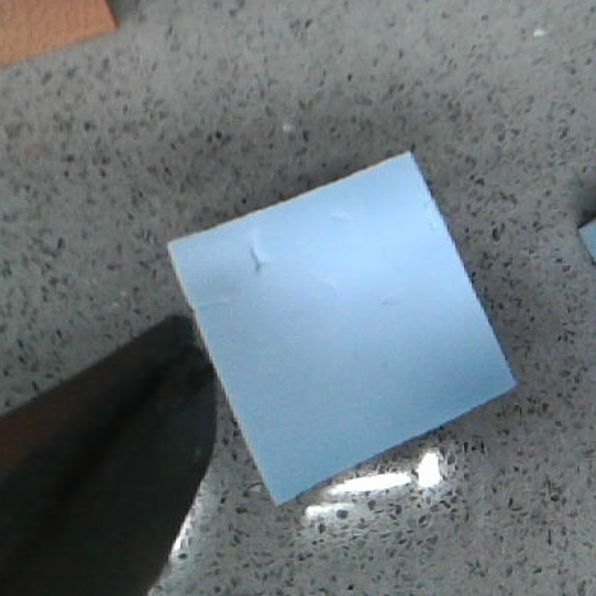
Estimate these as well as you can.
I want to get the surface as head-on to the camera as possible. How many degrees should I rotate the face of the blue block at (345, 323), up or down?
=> turn it 2° down
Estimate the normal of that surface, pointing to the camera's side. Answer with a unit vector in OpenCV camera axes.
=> [0.05, -0.06, -1.00]
